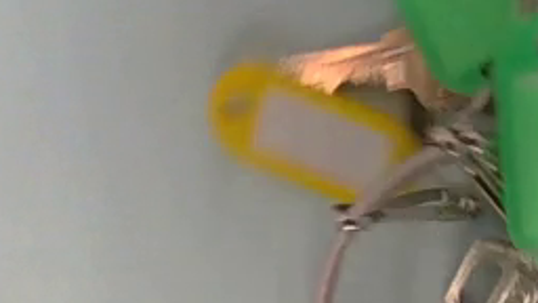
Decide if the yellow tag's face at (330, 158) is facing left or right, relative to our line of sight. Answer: Left.
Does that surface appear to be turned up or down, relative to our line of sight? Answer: Down.
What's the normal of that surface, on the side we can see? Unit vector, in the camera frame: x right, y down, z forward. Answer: [-0.24, 0.26, -0.94]
